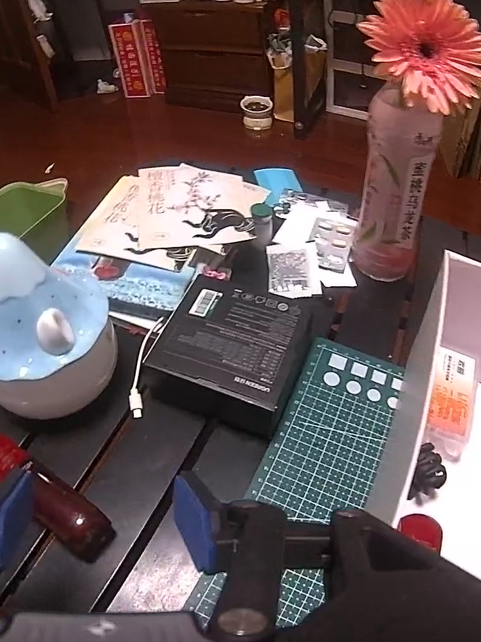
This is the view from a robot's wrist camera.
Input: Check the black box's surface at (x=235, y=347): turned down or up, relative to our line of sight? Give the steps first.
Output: Normal (right, down, forward): x=0.01, y=-0.67, z=-0.74
Result: Up.
